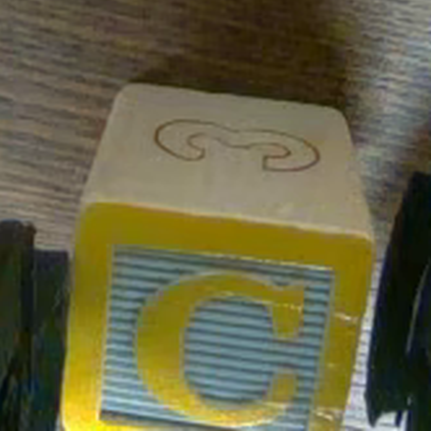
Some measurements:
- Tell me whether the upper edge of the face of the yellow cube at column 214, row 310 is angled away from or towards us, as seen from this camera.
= towards
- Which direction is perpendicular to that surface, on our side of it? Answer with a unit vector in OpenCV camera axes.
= (0.00, 0.45, -0.89)
